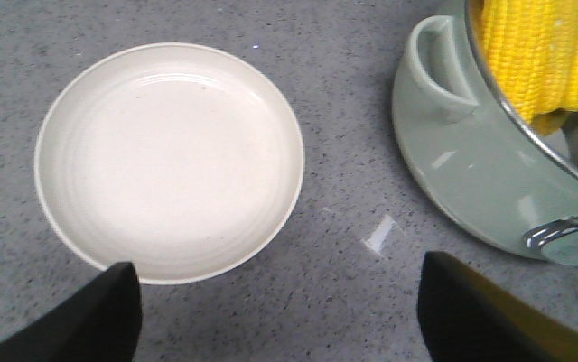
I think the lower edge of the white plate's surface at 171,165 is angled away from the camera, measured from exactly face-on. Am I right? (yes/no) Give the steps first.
Normal (right, down, forward): x=0.21, y=-0.35, z=-0.91
Result: No.

